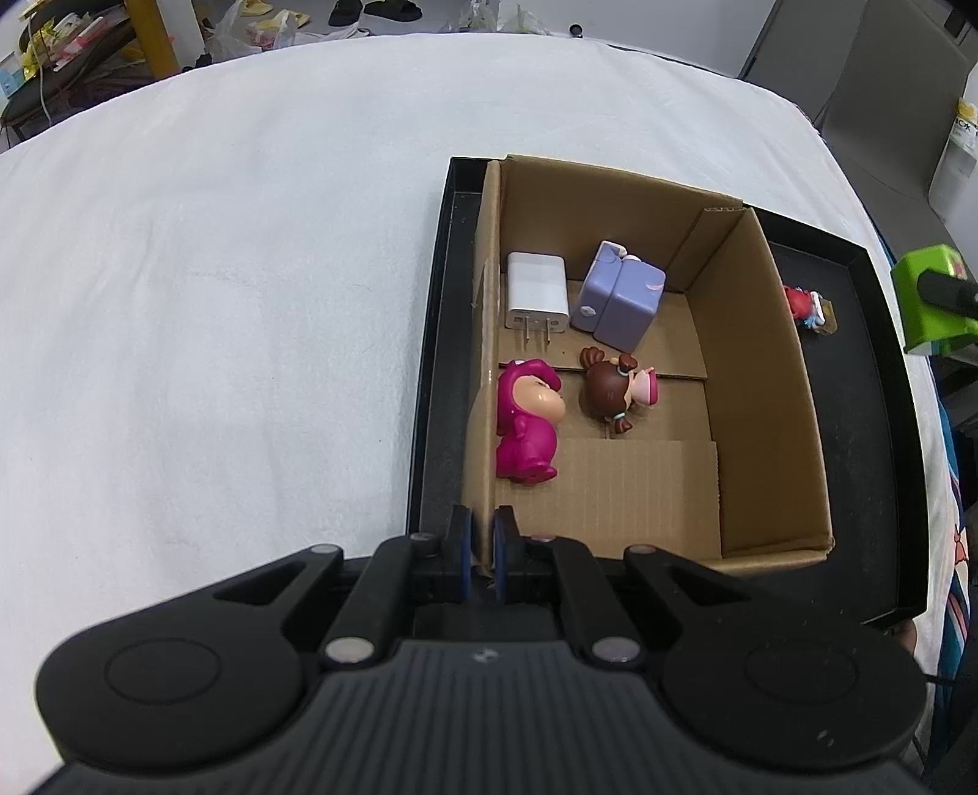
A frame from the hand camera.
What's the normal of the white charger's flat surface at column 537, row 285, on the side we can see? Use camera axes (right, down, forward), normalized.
(0.03, -0.41, -0.91)
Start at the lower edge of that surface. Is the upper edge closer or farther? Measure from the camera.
Farther.
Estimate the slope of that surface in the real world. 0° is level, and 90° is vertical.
4 deg.
